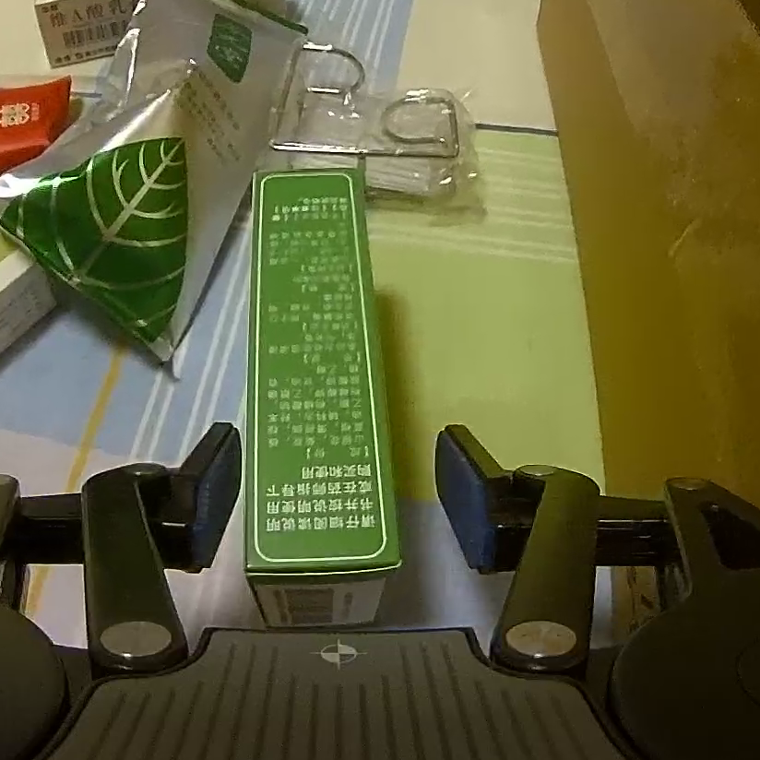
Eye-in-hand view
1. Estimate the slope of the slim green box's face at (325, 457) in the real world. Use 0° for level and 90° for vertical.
3°
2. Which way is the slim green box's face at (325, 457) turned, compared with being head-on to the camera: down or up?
up
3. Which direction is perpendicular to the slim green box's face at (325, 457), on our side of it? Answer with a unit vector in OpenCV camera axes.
x=0.03, y=-0.54, z=-0.84
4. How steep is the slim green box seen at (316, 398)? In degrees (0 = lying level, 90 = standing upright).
8°
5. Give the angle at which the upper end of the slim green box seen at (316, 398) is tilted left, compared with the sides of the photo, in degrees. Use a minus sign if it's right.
3
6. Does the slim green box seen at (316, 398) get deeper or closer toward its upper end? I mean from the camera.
deeper
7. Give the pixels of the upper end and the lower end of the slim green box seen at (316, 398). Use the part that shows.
(304, 170) and (330, 625)
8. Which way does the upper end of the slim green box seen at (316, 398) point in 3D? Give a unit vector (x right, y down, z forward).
x=-0.11, y=-0.78, z=0.61
